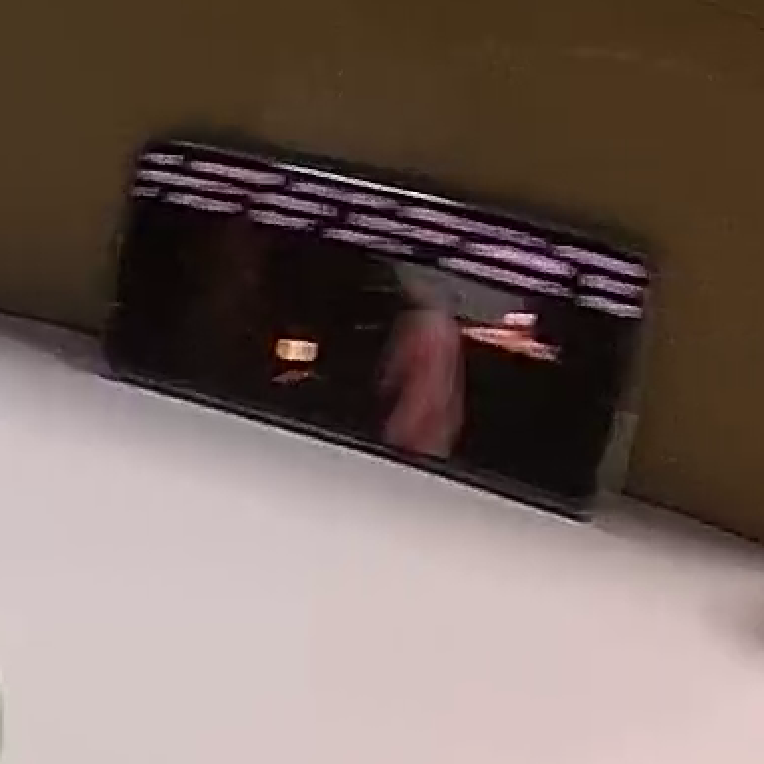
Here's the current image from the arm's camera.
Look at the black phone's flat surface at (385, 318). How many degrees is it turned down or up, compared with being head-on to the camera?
up by 7 degrees

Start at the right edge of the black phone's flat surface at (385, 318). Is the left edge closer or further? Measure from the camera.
further

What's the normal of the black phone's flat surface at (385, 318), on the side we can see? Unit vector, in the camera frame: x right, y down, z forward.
[-0.23, -0.08, -0.97]

